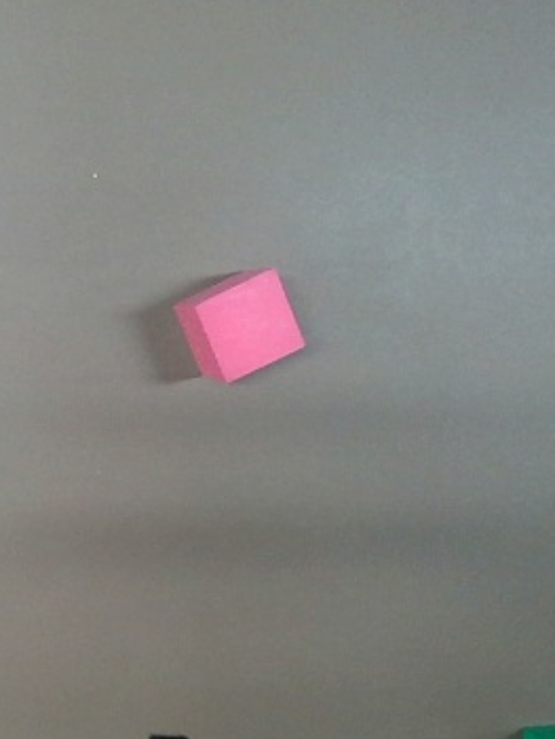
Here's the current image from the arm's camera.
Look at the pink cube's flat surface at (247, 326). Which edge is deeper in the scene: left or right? The right edge
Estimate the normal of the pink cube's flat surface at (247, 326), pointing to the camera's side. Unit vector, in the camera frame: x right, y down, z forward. [0.33, 0.05, -0.94]
